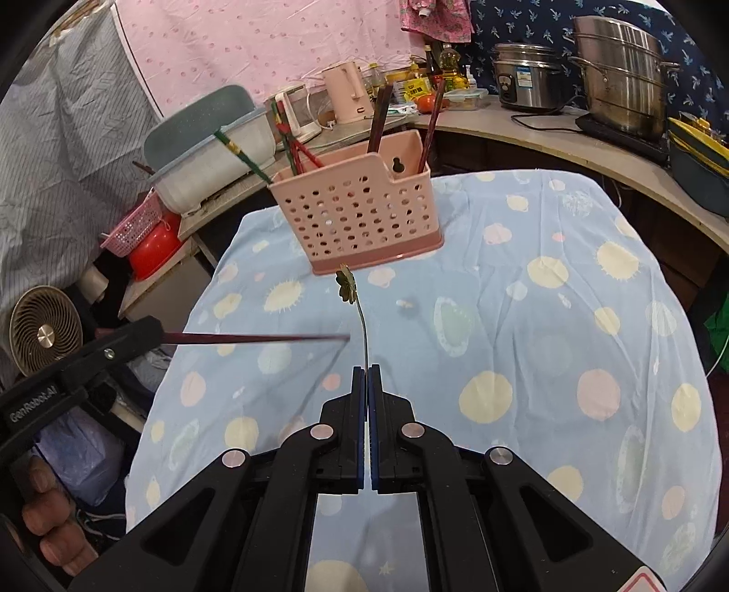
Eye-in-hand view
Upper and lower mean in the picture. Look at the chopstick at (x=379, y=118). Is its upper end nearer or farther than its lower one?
nearer
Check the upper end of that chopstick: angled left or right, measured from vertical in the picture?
right
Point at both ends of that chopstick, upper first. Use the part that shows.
(x=386, y=83) and (x=372, y=153)
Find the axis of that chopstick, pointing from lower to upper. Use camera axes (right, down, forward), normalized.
(0.15, -0.67, -0.73)
